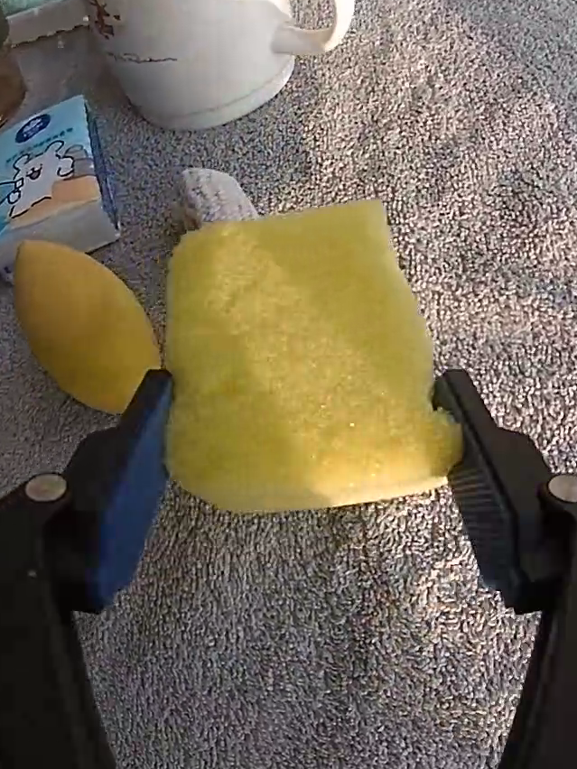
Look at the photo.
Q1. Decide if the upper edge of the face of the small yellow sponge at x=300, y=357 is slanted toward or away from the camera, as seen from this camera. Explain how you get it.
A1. Normal (right, down, forward): [-0.18, -0.37, -0.91]
Result: away from the camera

